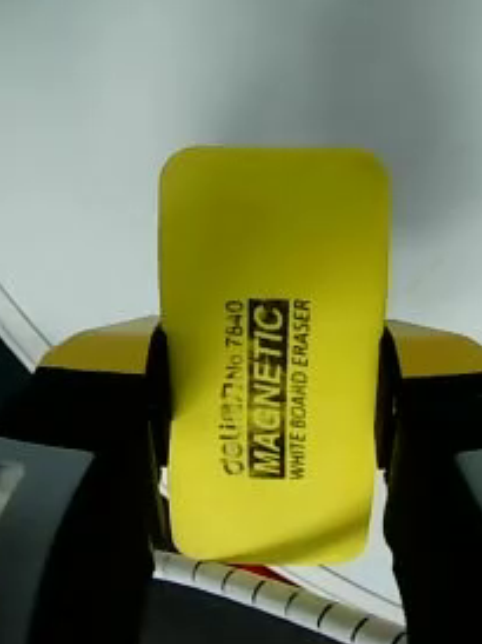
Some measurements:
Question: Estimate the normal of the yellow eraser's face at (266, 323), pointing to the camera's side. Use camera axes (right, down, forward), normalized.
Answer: [-0.05, 0.18, -0.98]

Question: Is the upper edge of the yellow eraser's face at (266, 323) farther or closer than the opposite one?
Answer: closer

